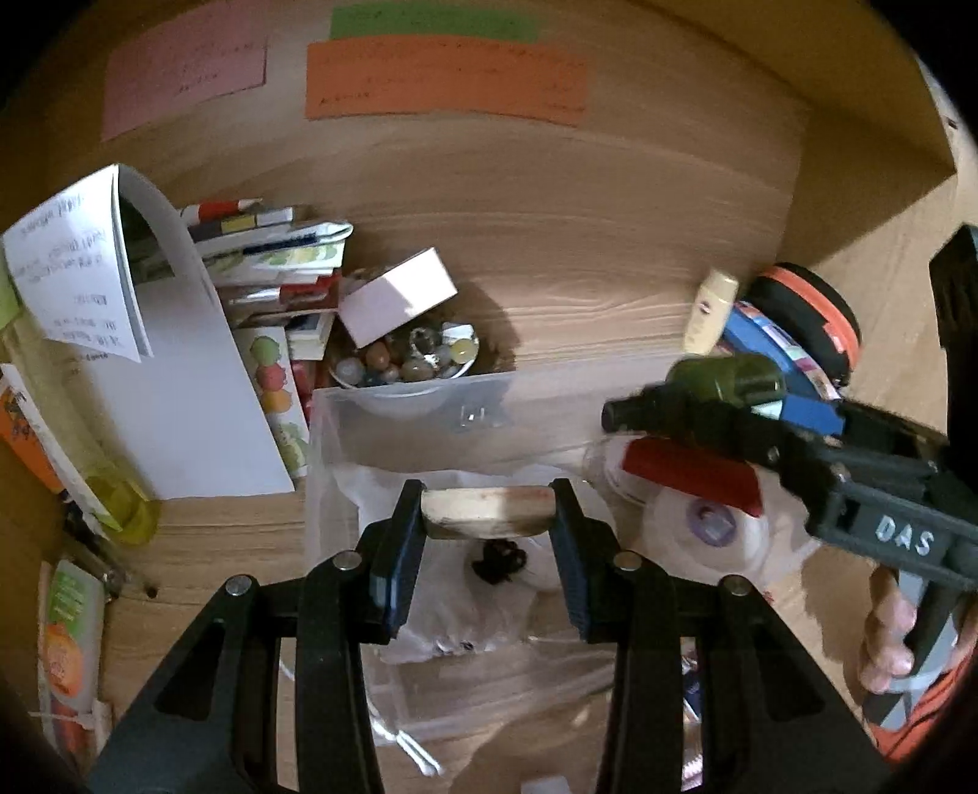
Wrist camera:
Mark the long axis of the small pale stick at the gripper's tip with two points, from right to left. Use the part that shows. <556, 508> and <420, 517>
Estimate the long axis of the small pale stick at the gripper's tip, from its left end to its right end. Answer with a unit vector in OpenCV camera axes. (1.00, -0.06, 0.05)
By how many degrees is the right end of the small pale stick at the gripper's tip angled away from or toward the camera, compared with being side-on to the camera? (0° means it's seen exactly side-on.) away by 2°
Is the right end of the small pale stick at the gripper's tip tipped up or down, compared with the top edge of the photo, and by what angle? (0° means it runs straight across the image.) up by 4°
